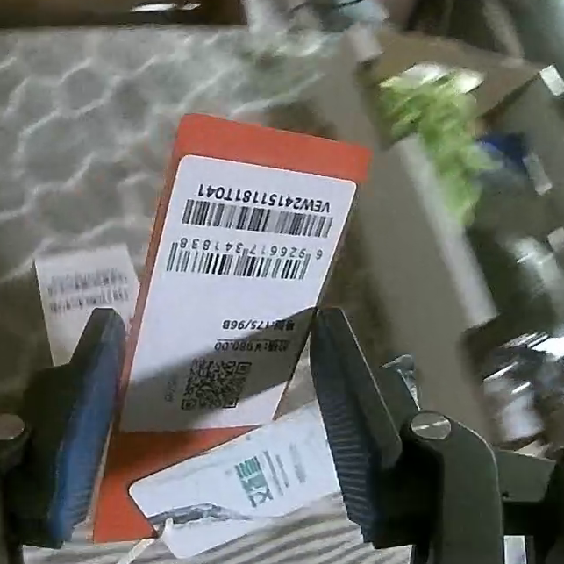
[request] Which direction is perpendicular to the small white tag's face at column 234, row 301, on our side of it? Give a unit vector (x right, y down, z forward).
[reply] [0.34, 0.30, -0.89]
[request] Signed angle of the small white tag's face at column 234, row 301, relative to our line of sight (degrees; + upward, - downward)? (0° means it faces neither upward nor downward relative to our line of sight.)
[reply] -20
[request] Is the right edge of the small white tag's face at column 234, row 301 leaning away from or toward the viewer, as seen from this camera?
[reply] away
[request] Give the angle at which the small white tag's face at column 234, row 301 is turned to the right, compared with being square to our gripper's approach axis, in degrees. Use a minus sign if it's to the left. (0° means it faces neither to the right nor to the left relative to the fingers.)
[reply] 13
